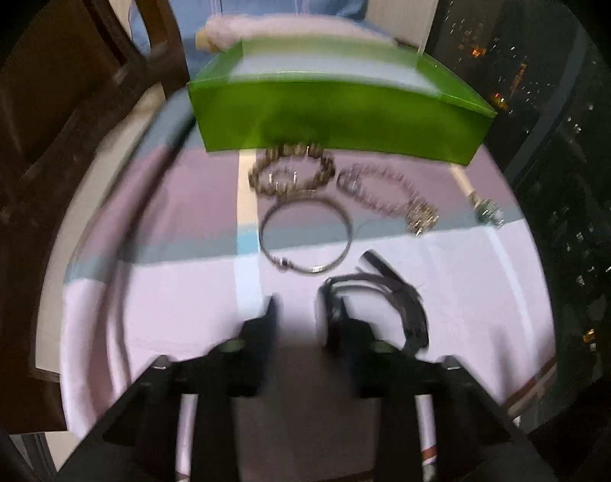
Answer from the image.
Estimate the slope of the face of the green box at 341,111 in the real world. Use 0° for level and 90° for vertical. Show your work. Normal (right, down, forward): x=0.01, y=0.87, z=-0.49
Up: x=0.05, y=-0.50, z=-0.87
Result: 89°
